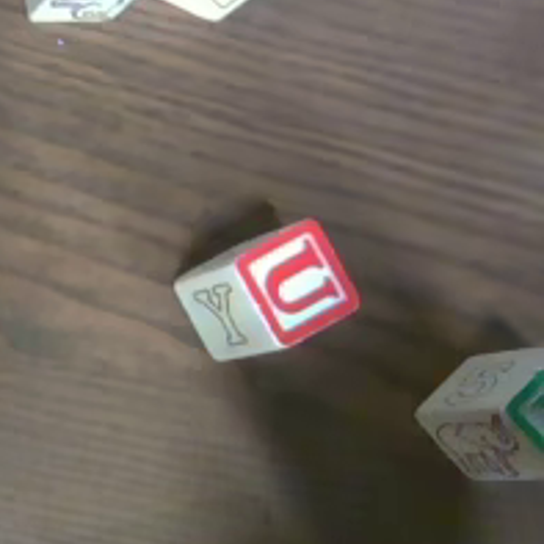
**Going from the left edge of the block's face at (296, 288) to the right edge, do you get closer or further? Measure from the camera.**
further

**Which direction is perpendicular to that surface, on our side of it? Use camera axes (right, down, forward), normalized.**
x=0.59, y=-0.19, z=-0.78

